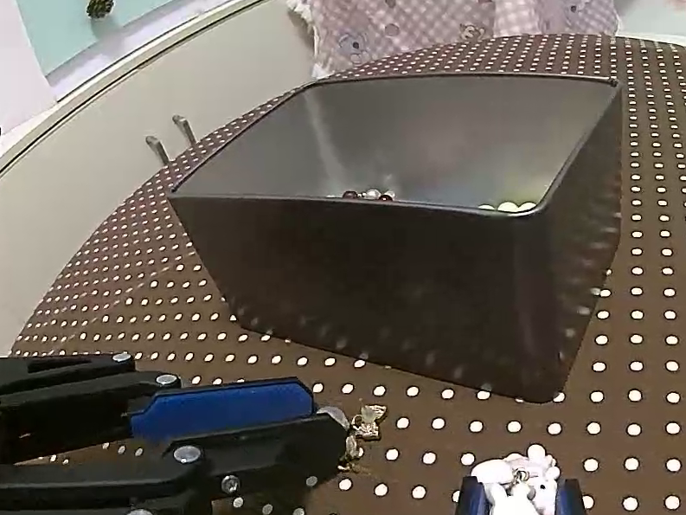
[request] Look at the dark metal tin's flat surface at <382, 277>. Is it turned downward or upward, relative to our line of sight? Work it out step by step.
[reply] Normal (right, down, forward): [-0.53, 0.63, -0.57]
Result: Downward
